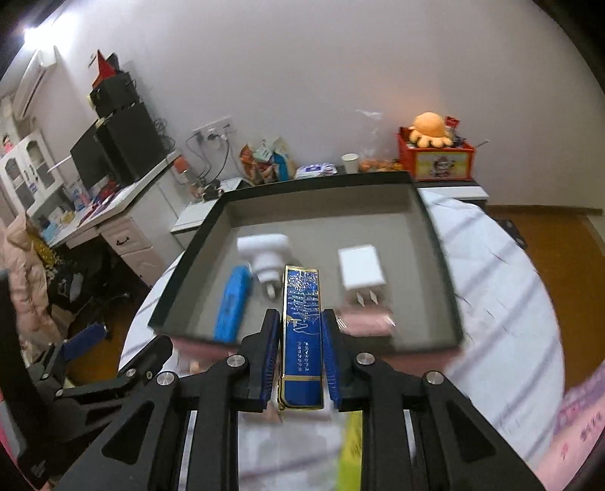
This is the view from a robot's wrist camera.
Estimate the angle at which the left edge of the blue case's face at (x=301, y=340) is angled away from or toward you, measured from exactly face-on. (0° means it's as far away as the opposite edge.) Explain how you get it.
Normal (right, down, forward): (0.20, -0.67, -0.71)
Result: toward me by 12 degrees
